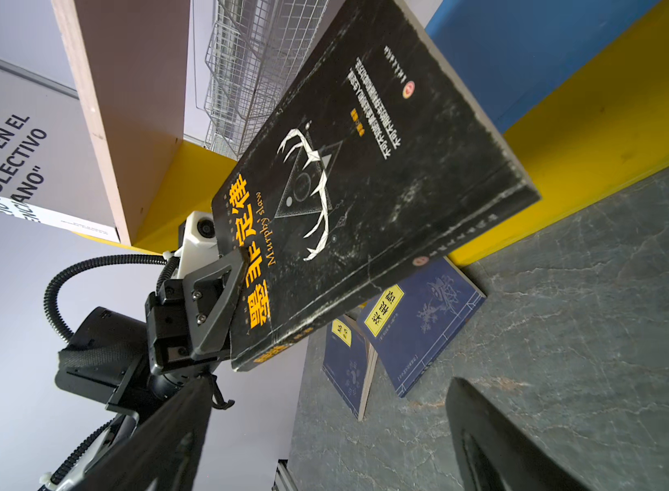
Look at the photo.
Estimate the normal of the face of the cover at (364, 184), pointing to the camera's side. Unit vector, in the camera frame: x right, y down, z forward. x=-0.73, y=-0.12, z=-0.67
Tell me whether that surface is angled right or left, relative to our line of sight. left
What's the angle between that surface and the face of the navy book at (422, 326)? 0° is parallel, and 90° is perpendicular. 10 deg
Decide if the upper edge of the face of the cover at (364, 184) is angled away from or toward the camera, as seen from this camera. away
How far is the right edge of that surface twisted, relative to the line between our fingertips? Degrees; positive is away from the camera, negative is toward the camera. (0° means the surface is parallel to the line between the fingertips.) -49
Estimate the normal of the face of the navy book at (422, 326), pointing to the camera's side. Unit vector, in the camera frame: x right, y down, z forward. x=-0.84, y=-0.13, z=-0.53
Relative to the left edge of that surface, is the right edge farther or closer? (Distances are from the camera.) closer
